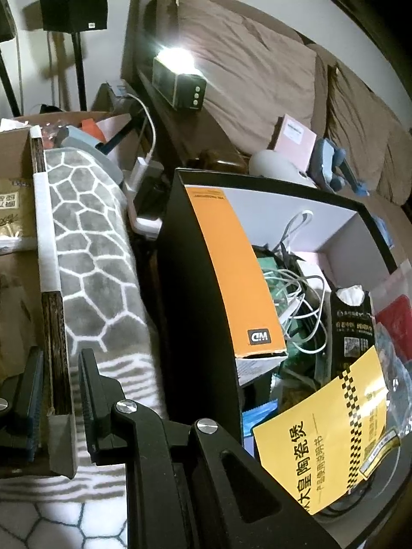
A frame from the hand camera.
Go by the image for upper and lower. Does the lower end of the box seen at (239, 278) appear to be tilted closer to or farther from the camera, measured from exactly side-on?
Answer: Closer to the camera.
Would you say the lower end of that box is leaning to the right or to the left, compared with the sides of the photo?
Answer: To the right.
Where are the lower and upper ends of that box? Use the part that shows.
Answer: (263, 379) and (198, 181)
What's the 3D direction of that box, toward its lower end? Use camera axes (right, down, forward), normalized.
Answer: [0.23, 0.80, -0.56]
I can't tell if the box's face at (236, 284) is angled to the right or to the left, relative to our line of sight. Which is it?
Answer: To the right.
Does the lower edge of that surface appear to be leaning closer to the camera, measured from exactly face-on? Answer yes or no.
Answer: Yes.
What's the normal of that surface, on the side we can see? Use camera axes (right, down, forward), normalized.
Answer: [0.33, -0.60, -0.73]
